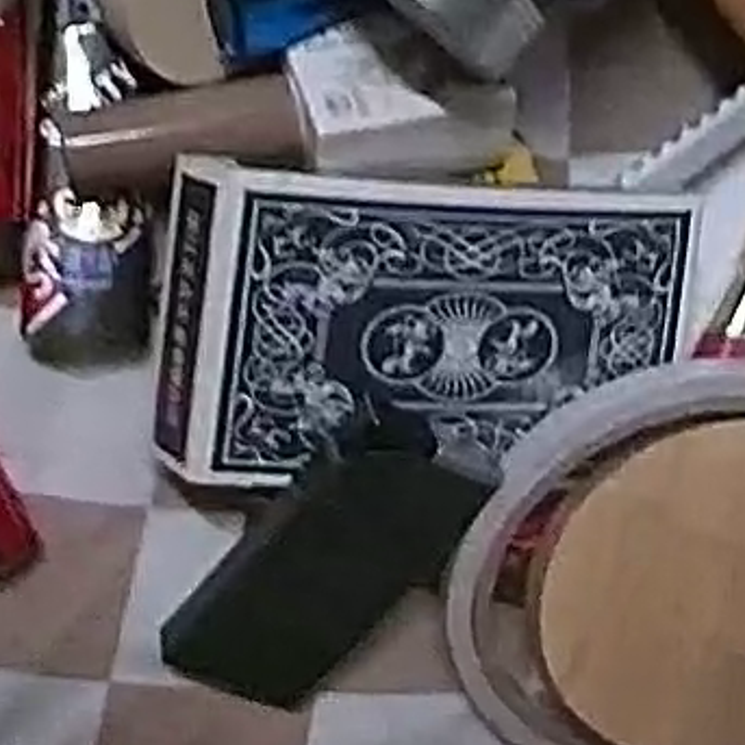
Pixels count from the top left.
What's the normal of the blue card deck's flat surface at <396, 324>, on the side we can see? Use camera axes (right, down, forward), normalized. (0.21, 0.29, -0.93)
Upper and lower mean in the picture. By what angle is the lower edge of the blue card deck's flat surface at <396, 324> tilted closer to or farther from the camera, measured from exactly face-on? Farther from the camera by 15 degrees.
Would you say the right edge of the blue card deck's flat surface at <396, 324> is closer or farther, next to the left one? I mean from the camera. Farther.
